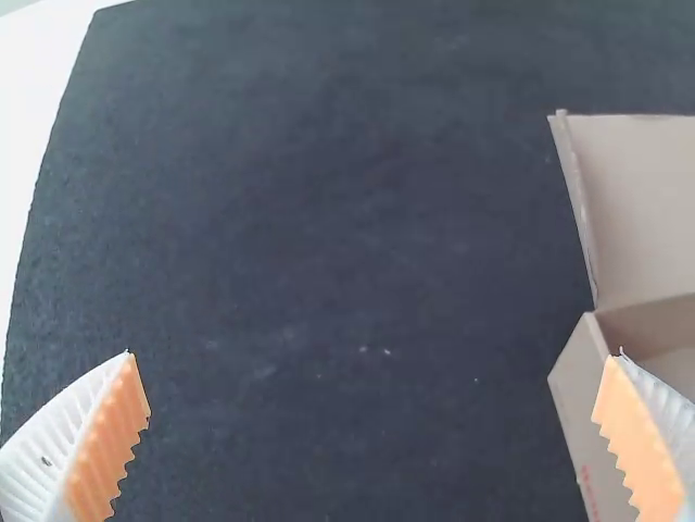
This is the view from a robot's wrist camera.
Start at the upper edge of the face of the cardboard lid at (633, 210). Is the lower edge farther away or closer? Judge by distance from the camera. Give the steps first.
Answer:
Normal (right, down, forward): (0.02, -0.27, -0.96)
Result: closer
